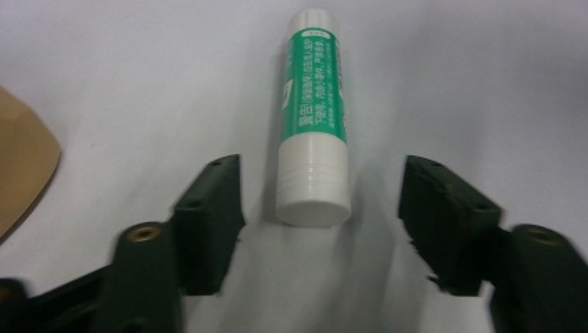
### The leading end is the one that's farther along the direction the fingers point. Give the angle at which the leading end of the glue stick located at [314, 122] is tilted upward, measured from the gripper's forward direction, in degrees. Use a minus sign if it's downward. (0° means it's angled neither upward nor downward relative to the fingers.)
44

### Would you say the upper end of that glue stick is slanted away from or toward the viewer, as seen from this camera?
Away from the viewer.

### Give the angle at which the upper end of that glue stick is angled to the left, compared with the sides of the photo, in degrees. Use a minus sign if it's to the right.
1

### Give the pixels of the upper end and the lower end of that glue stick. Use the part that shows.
[312, 8] and [316, 226]

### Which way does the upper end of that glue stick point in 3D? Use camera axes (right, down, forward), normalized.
[0.02, -0.88, 0.48]

